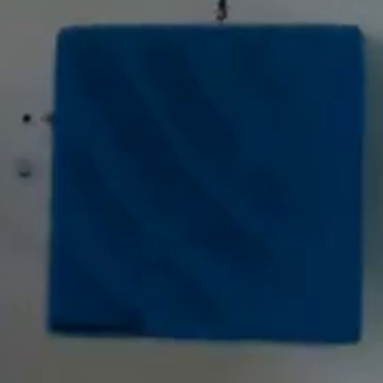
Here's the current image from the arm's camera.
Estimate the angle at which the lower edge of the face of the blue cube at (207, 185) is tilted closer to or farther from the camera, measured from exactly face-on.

3° farther from the camera

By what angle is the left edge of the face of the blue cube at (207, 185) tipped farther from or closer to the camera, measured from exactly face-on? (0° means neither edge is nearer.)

4° closer to the camera

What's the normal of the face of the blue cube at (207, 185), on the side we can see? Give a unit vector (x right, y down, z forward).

[0.05, 0.05, -1.00]

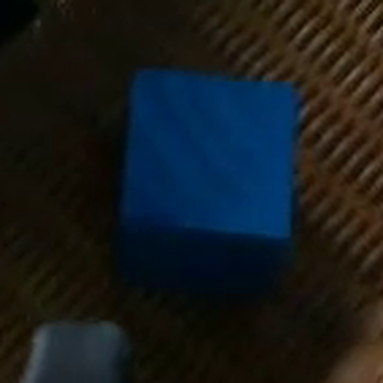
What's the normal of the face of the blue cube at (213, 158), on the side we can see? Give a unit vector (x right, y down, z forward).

[0.10, -0.37, -0.93]

